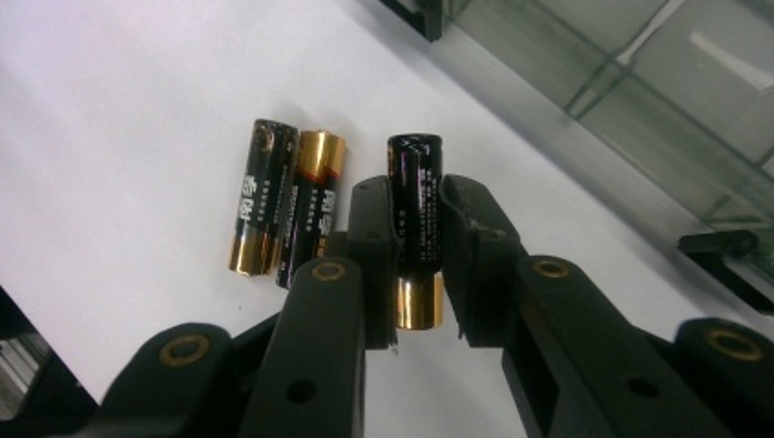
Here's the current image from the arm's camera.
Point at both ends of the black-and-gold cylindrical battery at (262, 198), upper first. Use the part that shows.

(276, 122) and (249, 275)

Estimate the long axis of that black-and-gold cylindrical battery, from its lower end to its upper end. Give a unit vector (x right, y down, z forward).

(0.19, -0.98, -0.07)

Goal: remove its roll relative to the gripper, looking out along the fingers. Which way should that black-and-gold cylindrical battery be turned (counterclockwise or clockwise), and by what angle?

Turn it 11° counterclockwise

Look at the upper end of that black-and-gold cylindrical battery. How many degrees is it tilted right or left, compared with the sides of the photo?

10° right

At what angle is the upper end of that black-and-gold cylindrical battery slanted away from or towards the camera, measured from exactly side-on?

4° towards

